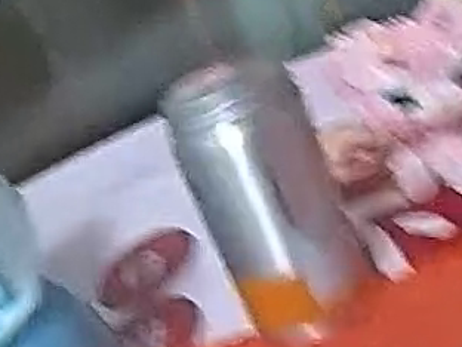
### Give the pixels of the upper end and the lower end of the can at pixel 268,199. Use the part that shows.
215,63 and 324,336

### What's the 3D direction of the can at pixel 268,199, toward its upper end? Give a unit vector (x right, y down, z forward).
x=-0.38, y=-0.88, z=-0.29

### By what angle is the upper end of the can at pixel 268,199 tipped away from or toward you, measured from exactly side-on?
Toward by 20°

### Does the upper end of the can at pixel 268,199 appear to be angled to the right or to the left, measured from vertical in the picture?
Left

